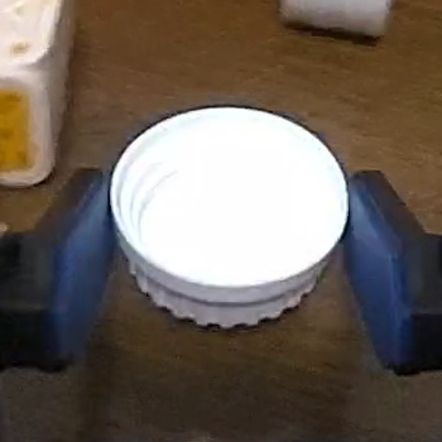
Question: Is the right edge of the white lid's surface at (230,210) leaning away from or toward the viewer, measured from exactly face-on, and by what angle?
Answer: 1 degree away

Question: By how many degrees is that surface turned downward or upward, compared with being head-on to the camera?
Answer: 37 degrees up

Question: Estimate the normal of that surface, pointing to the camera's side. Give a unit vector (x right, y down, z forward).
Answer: x=0.01, y=-0.59, z=-0.81

